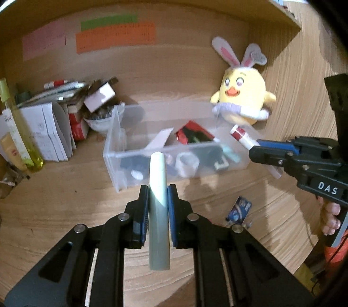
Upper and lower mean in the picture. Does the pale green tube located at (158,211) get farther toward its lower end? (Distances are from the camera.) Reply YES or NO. NO
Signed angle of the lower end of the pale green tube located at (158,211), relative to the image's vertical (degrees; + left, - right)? -1
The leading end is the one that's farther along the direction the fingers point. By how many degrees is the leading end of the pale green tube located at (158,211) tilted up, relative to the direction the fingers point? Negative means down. 40
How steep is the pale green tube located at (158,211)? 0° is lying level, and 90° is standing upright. 15 deg
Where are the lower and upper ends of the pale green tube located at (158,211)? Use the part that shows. (159,270) and (157,152)
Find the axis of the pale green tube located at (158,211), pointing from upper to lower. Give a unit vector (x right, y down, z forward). x=0.08, y=0.82, z=-0.57
